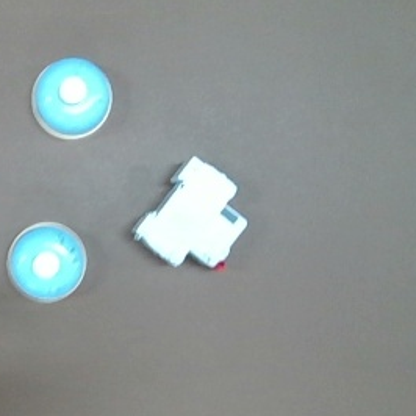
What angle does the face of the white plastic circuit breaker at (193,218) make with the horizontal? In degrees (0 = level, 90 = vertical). 1 deg
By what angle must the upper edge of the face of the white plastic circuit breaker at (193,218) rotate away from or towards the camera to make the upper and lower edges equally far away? 0 deg
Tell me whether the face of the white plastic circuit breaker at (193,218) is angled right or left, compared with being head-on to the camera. right
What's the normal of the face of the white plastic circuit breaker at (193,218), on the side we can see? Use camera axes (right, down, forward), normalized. x=0.23, y=-0.01, z=-0.97
